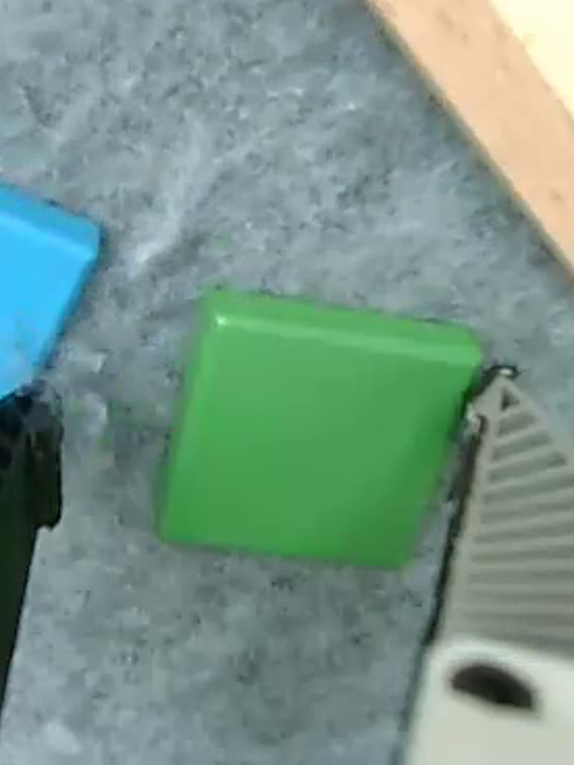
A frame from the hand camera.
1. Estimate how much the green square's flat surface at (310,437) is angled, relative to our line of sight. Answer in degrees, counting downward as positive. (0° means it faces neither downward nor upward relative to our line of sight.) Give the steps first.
Normal (right, down, forward): [0.13, 0.52, -0.84]
Result: 35
